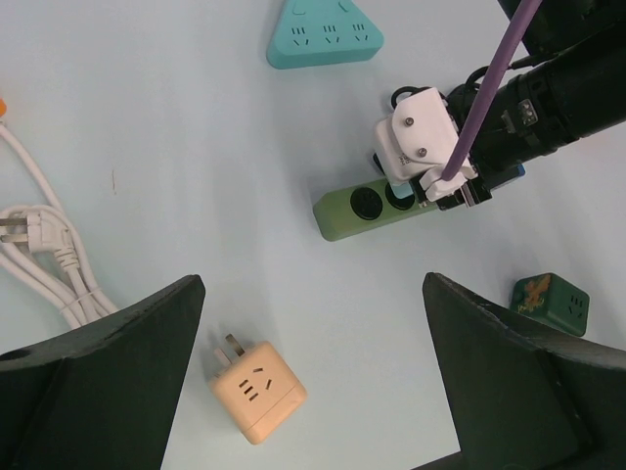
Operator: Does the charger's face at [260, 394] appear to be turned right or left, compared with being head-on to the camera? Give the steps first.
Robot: Normal (right, down, forward): x=0.30, y=-0.39, z=-0.87
Result: Right.
